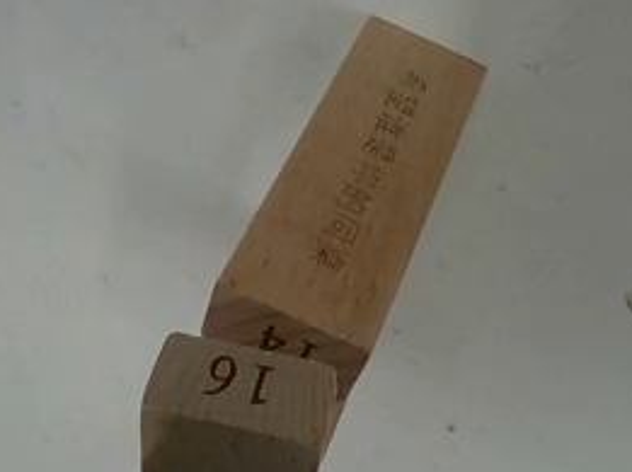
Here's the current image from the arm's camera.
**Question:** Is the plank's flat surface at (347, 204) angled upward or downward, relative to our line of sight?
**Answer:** Up.

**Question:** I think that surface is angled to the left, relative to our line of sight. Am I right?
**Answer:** No.

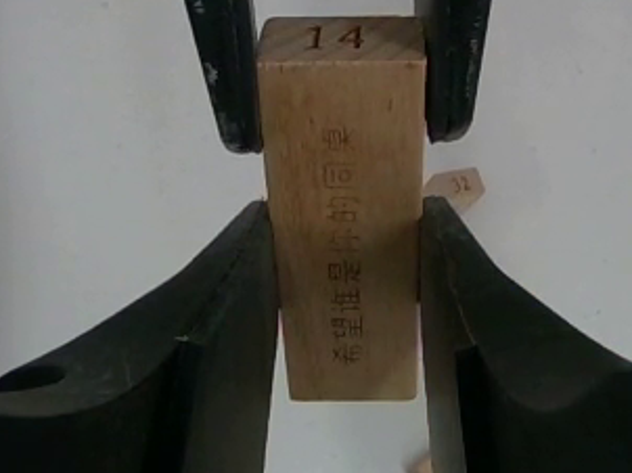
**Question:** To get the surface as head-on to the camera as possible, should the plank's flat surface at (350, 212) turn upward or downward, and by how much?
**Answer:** Turn it up by 38 degrees.

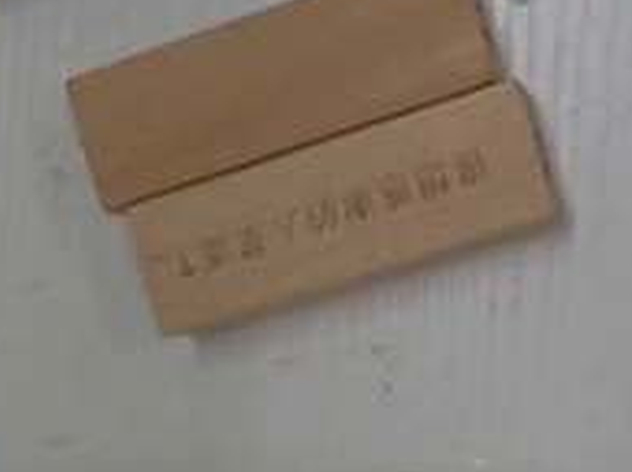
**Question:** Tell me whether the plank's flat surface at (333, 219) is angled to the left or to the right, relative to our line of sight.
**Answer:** Left.

